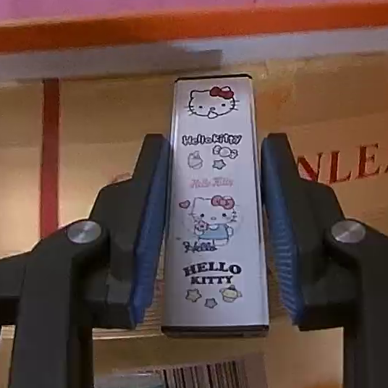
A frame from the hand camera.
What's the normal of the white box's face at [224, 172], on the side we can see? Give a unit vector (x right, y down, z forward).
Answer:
(-0.10, -0.41, -0.90)
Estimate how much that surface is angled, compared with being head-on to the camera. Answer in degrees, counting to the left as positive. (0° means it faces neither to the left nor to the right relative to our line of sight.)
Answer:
3
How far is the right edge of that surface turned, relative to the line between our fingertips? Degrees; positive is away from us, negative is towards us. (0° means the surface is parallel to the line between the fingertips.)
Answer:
-4
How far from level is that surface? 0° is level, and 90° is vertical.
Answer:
12 degrees
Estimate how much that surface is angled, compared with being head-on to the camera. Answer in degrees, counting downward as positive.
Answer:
-27
